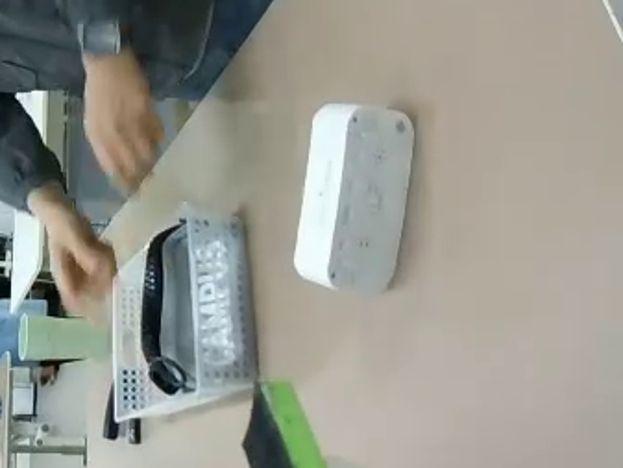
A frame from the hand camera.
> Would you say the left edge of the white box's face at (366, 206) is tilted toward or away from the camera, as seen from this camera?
Toward the camera
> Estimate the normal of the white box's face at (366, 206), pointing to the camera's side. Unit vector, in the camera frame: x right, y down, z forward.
x=0.58, y=0.17, z=-0.80
